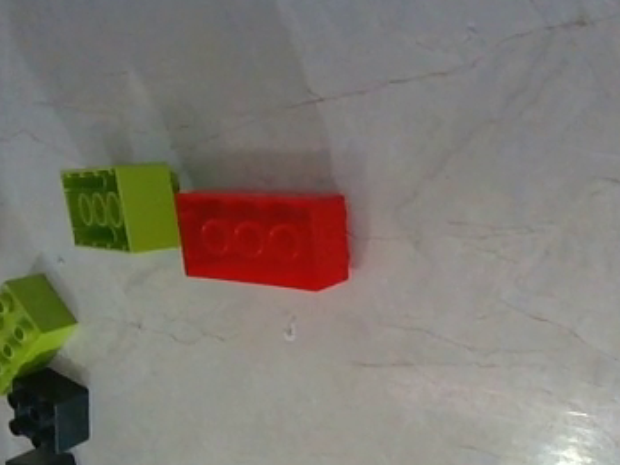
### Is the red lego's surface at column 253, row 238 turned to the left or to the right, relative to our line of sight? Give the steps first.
Normal (right, down, forward): (-0.60, 0.12, -0.79)
Result: to the left

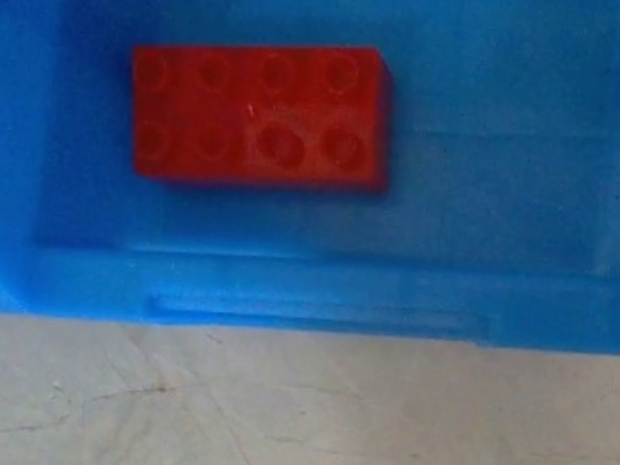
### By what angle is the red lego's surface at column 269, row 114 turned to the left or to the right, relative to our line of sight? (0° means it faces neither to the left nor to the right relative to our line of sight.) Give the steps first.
Normal (right, down, forward): (-0.27, -0.12, -0.96)
Result: 19° to the left

